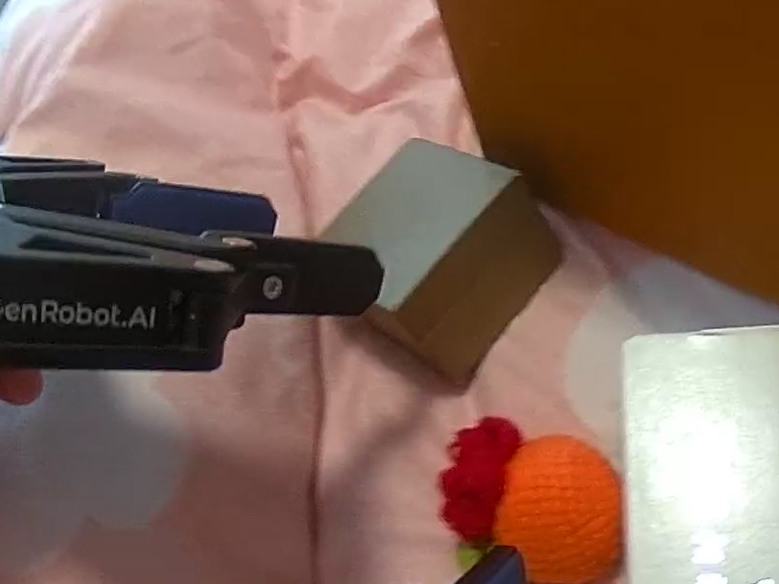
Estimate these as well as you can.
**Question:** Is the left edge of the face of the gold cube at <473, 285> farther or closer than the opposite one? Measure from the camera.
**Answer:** closer

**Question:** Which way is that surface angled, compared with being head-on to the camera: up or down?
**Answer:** down

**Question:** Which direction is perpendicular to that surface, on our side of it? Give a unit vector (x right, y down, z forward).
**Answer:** (0.46, 0.32, -0.83)

